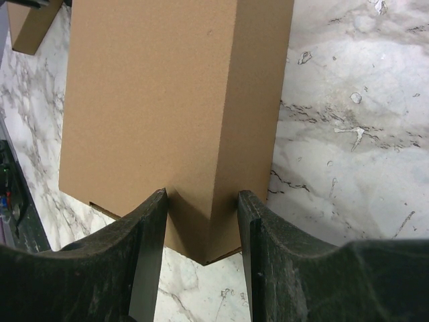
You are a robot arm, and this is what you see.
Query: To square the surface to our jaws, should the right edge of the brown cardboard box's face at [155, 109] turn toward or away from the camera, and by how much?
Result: turn it away from the camera by 38°
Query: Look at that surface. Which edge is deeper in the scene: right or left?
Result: left
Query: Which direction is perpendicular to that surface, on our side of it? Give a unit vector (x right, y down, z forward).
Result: [-0.61, 0.00, -0.79]
